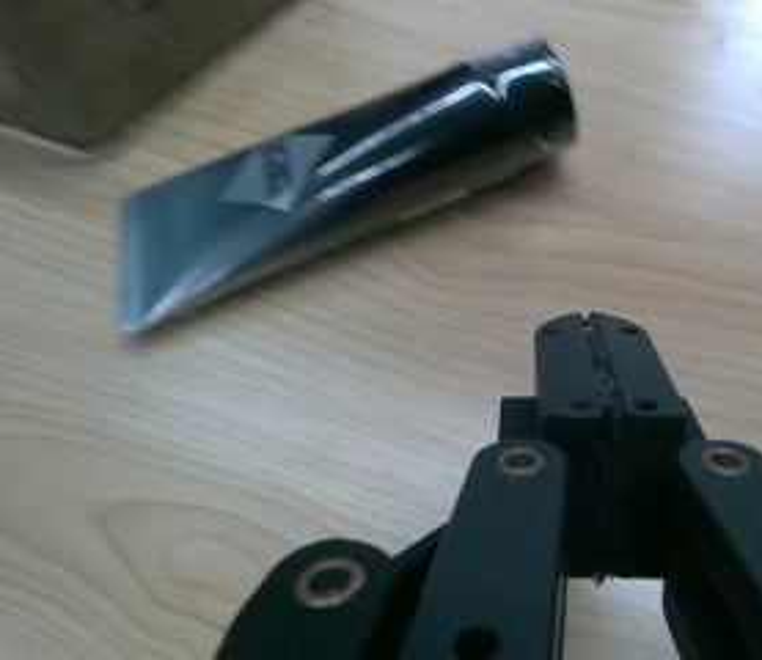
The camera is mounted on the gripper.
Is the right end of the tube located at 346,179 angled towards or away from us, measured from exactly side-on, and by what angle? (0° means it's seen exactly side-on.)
6 degrees towards
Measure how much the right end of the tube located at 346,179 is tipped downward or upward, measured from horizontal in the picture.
22 degrees up
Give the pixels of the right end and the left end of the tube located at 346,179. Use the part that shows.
571,88 and 88,284
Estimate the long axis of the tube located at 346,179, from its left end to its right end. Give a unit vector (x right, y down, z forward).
x=0.91, y=-0.40, z=-0.13
